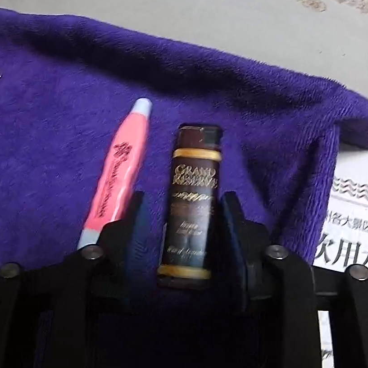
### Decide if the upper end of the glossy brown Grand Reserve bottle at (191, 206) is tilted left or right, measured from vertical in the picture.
Right.

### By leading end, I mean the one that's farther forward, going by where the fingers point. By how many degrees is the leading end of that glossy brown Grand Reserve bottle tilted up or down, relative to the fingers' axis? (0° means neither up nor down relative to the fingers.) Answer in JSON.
{"direction": "up", "degrees": 45}

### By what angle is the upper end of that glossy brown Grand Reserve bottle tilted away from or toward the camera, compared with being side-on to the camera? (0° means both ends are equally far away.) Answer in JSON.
{"direction": "away", "degrees": 16}

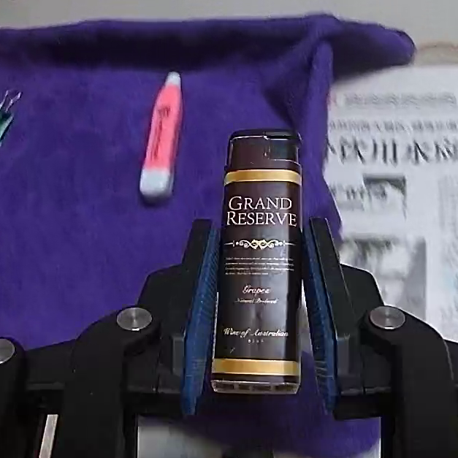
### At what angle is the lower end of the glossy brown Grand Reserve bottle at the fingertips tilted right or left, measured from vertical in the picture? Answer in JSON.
{"direction": "left", "degrees": 3}

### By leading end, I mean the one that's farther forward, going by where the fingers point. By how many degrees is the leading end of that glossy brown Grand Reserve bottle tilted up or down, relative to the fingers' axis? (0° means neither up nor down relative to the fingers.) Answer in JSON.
{"direction": "up", "degrees": 43}

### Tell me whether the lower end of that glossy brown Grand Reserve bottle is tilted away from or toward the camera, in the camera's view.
Toward.

